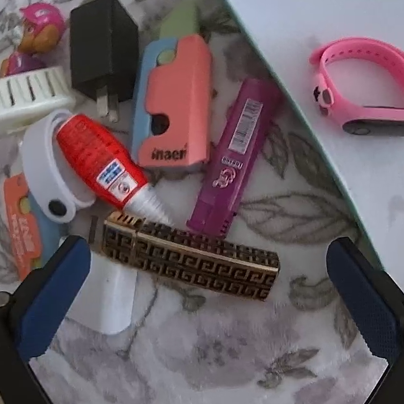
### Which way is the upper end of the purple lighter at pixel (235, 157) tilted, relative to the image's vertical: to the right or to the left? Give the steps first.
Ends: upper (268, 80); lower (201, 234)
Result: right

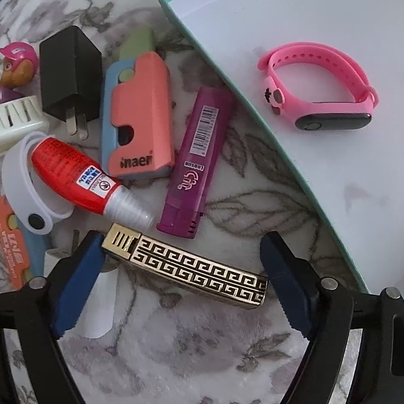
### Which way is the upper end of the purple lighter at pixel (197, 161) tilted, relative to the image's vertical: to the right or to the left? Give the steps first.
Ends: upper (219, 87); lower (173, 236)
Result: right

